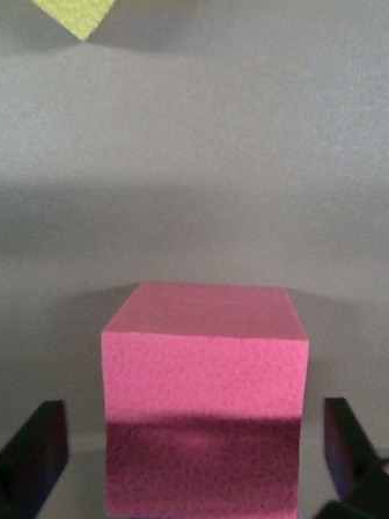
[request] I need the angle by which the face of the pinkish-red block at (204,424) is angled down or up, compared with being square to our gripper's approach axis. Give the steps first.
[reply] Normal (right, down, forward): x=-0.10, y=0.18, z=-0.98
Fingers: x=0.06, y=-0.15, z=0.99
Result: 2° down
